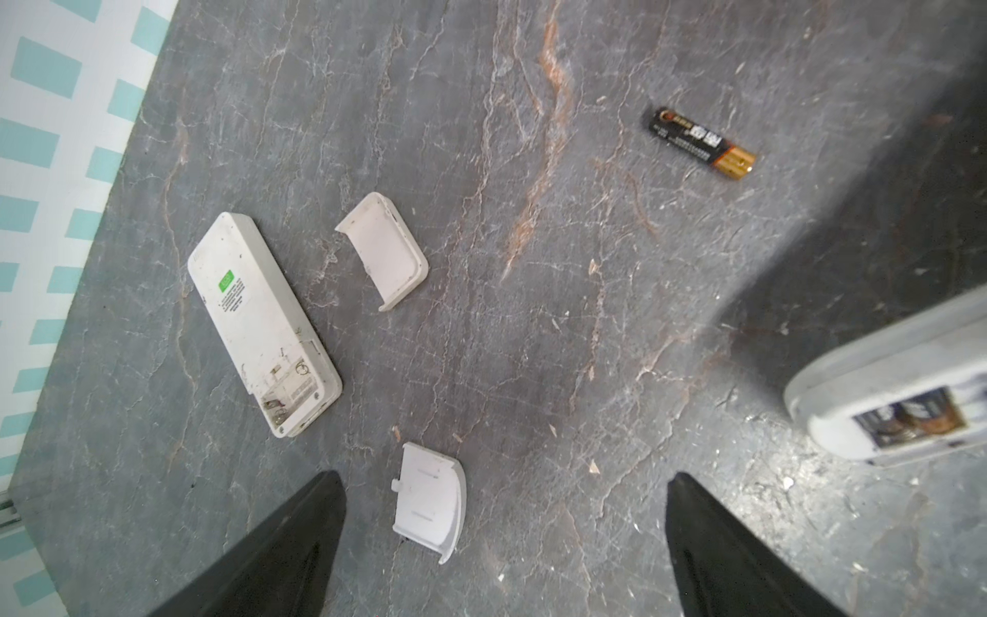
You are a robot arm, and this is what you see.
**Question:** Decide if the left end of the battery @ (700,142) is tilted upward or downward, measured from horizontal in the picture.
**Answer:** up

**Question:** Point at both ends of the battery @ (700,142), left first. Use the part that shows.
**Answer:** (653,116) and (750,171)

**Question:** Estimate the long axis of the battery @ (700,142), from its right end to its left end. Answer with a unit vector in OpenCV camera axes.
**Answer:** (-0.77, -0.59, 0.25)

